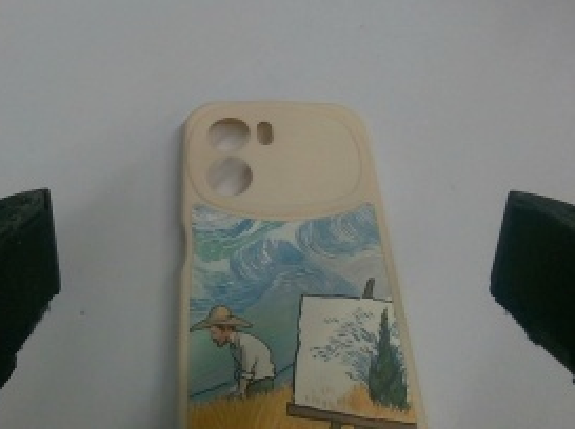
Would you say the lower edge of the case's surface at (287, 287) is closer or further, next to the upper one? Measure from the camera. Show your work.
Normal (right, down, forward): [0.15, -0.44, -0.88]
Result: Closer.
